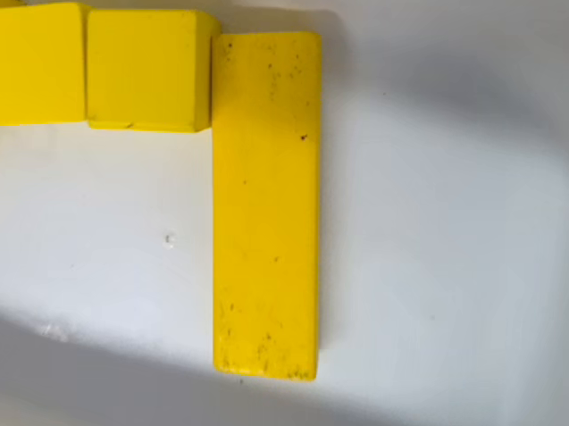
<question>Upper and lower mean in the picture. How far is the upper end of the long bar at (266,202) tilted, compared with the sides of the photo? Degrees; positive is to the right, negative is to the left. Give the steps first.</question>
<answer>Ends: upper (270,32); lower (262,378)
Result: 1</answer>
